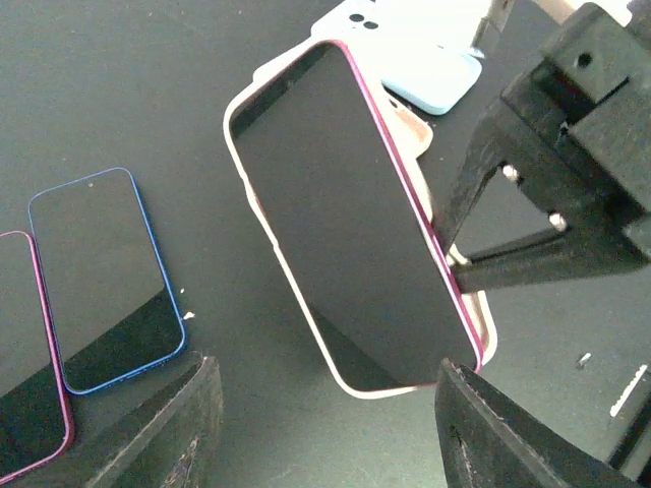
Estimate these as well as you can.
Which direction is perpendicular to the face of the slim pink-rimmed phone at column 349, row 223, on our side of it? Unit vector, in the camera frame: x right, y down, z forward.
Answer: [-0.48, 0.25, -0.84]
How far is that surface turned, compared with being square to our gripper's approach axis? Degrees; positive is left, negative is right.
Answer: 28
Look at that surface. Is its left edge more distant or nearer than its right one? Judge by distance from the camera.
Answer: More distant.
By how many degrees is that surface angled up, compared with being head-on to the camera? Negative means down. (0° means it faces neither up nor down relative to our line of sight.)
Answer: -13
